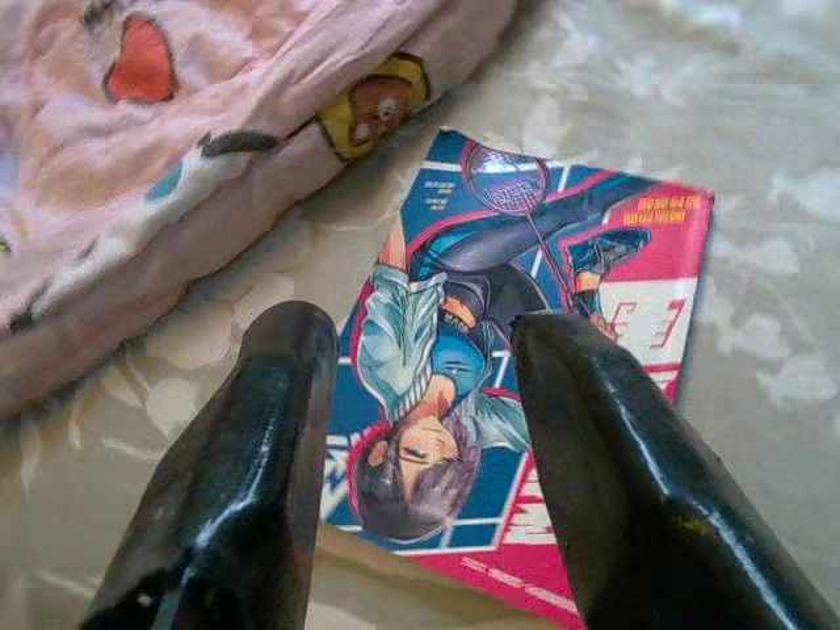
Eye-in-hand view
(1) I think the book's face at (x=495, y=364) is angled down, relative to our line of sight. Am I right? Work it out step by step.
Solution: Normal (right, down, forward): [-0.15, -0.44, -0.88]
Result: no
